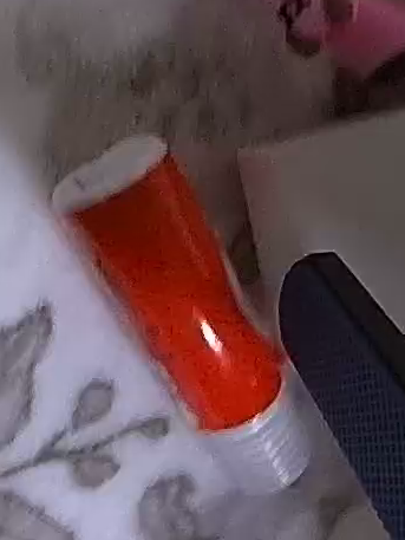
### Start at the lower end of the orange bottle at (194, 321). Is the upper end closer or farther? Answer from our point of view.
closer

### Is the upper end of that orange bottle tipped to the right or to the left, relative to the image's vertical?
left

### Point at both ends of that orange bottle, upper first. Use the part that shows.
(101, 154) and (284, 487)

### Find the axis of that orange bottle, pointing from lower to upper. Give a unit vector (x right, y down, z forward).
(-0.42, -0.78, -0.47)

